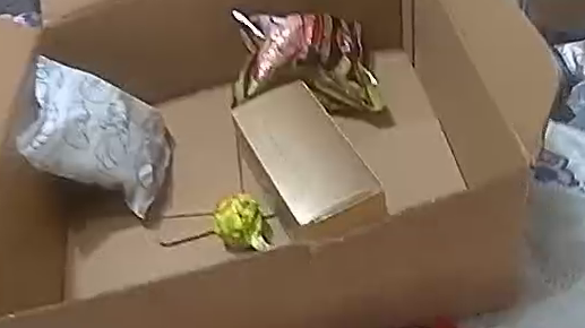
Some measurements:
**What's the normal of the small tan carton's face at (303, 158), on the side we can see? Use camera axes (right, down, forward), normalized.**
(-0.15, -0.70, -0.70)

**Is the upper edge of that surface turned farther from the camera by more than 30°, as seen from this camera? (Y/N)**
Y

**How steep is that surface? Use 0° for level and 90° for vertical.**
2°

